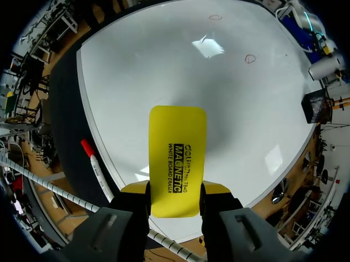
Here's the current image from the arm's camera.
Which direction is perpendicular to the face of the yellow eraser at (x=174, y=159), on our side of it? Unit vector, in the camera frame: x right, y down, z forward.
x=0.07, y=-0.06, z=-1.00
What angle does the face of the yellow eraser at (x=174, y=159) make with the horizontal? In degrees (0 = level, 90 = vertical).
6°
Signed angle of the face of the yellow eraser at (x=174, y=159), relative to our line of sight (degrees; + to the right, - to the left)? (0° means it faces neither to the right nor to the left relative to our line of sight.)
4
